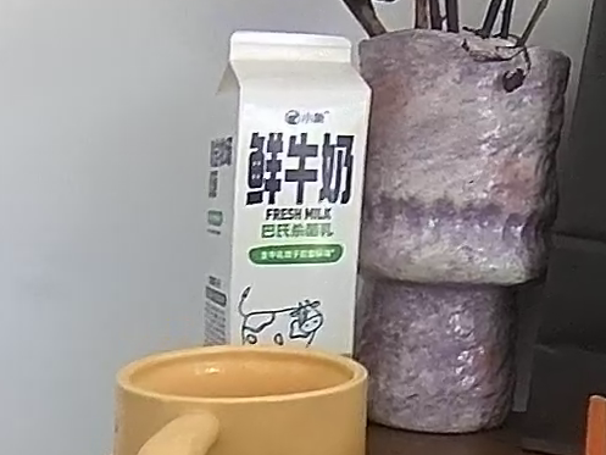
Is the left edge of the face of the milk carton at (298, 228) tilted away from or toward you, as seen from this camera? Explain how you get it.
Normal (right, down, forward): x=0.30, y=0.05, z=-0.95
Result: toward me
